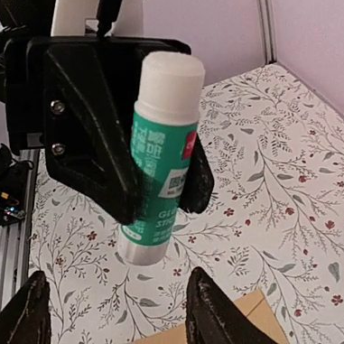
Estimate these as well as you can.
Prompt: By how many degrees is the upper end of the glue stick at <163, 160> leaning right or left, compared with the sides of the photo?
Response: right by 7°

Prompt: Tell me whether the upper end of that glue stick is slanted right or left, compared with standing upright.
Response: right

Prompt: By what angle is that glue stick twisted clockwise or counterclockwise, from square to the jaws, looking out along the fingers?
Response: clockwise by 3°

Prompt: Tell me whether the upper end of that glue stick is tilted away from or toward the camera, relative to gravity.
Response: away

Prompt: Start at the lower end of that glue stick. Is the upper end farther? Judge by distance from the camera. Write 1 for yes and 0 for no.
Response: 0

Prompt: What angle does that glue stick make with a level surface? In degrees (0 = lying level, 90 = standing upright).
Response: 66°

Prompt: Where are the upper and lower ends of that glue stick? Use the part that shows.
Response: <173, 52> and <148, 267>

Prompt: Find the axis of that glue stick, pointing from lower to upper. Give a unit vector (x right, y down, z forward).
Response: x=0.12, y=-0.85, z=-0.51

